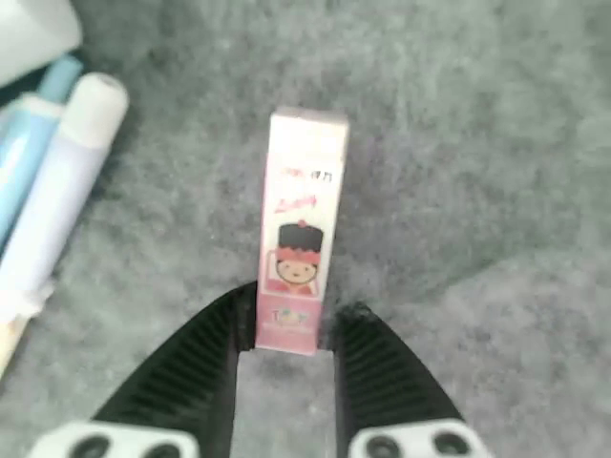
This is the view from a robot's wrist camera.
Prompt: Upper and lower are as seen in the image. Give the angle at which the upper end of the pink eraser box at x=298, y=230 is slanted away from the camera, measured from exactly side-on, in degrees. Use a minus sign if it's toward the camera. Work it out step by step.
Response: Ends: upper x=308, y=109; lower x=288, y=352
Axis, lower to upper (right, down, forward): (0.08, -0.89, -0.45)
Result: -29

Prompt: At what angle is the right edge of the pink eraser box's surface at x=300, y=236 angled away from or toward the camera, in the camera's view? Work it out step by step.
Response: Normal (right, down, forward): (-0.09, 0.44, -0.89)
Result: 6 degrees toward

